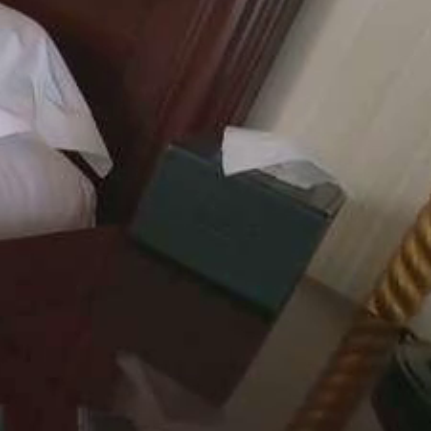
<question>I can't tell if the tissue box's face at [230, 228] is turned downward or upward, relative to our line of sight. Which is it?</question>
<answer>Down</answer>
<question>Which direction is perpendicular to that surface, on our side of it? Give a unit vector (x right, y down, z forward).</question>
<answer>x=-0.17, y=0.24, z=-0.96</answer>
